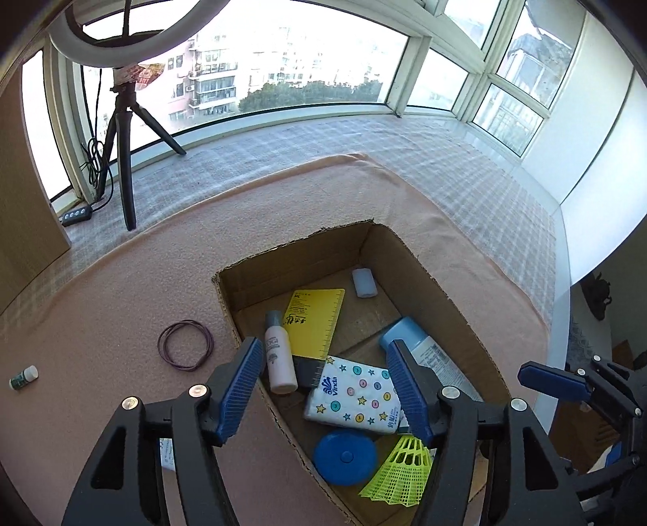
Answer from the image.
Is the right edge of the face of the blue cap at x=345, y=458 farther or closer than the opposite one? farther
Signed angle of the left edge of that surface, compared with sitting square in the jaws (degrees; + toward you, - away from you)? 7
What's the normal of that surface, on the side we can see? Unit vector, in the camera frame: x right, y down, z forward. x=0.13, y=-0.65, z=-0.75
